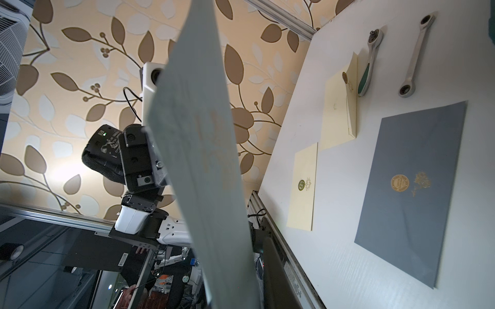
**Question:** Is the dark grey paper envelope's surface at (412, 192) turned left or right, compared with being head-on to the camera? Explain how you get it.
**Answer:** Normal (right, down, forward): x=-0.93, y=-0.29, z=-0.24
Result: left

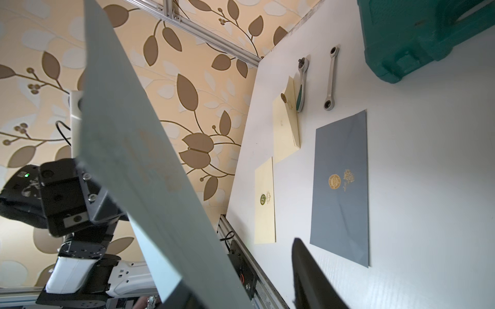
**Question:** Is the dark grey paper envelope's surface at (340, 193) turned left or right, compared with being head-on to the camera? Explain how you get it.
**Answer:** Normal (right, down, forward): x=-0.90, y=-0.22, z=-0.37
Result: left

